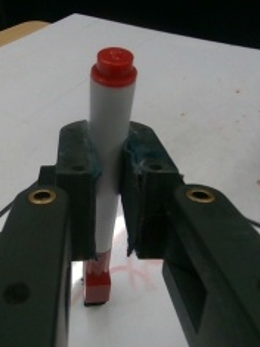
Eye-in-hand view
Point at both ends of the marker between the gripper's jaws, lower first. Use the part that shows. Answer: (98, 306) and (115, 47)
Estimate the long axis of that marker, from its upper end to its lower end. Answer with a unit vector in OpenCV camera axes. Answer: x=-0.09, y=0.84, z=0.53
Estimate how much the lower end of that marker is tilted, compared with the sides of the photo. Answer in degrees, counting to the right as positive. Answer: -4
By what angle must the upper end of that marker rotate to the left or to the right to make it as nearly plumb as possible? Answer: Turn it 2 deg to the left
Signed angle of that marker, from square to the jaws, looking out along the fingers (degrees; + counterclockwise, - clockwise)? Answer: -1
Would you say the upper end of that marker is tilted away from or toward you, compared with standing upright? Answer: Away from me
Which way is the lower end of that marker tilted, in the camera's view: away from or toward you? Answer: Away from me
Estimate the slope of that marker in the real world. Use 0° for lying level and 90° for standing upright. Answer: 81 deg
